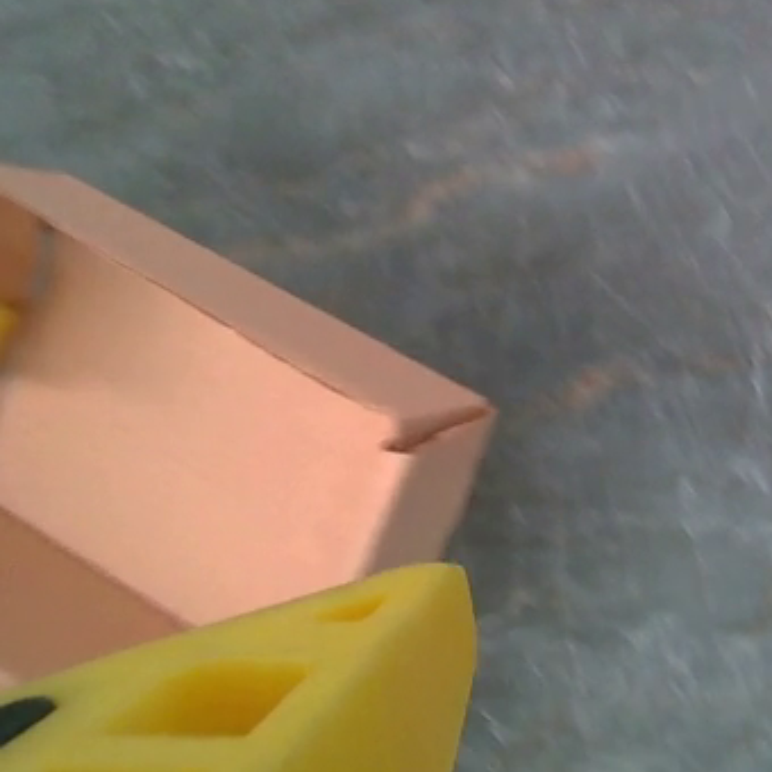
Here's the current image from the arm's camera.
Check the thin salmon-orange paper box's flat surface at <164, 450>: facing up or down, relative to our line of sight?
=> Down.
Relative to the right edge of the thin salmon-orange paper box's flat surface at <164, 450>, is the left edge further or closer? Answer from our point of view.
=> Further.
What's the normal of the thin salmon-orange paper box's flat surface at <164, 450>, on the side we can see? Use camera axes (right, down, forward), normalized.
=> (-0.60, 0.20, -0.78)
